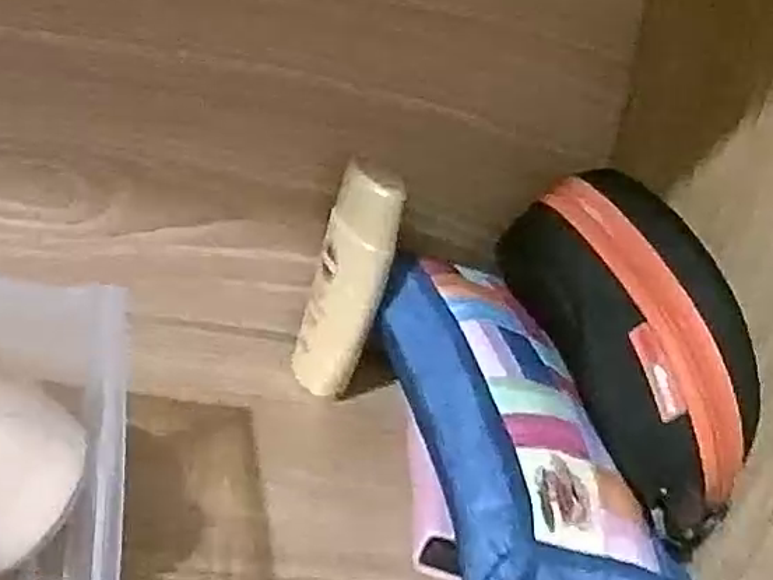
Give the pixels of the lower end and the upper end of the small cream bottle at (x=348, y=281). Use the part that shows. (x=315, y=393) and (x=375, y=167)
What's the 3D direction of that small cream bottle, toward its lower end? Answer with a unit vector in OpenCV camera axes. x=-0.29, y=0.87, z=0.39
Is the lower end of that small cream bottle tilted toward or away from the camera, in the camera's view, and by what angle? 24 degrees away from the camera
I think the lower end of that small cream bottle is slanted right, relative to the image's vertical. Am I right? Nope
